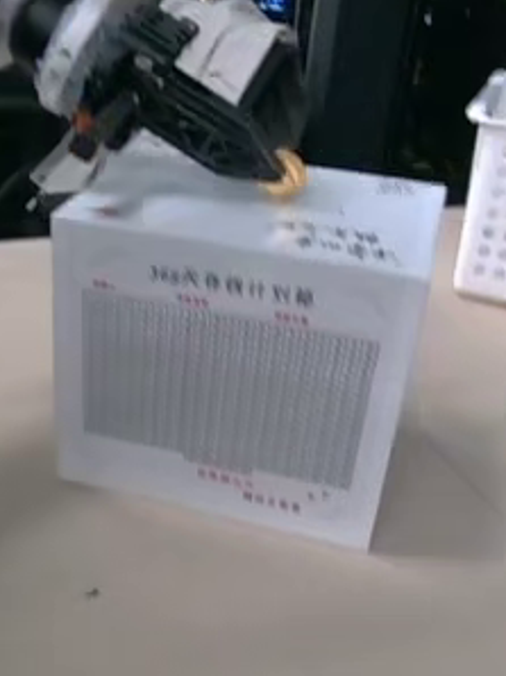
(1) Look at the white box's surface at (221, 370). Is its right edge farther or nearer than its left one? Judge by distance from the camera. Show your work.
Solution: Normal (right, down, forward): [-0.31, 0.33, -0.89]
Result: Nearer.
